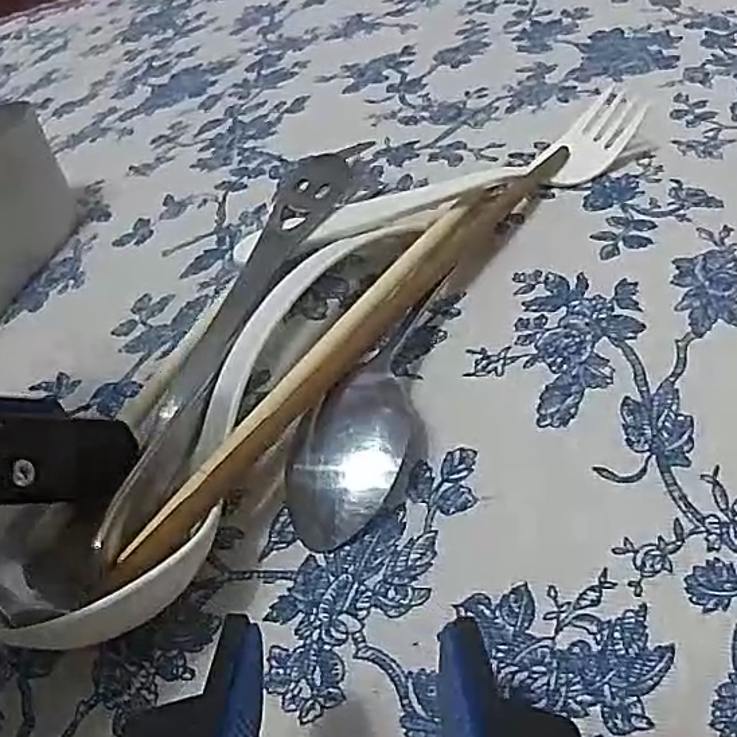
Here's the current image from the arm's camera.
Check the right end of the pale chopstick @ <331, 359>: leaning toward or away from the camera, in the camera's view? Away from the camera.
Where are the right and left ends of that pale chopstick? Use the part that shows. <557, 138> and <109, 585>
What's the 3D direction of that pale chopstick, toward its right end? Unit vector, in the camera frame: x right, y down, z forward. x=0.55, y=-0.58, z=0.61
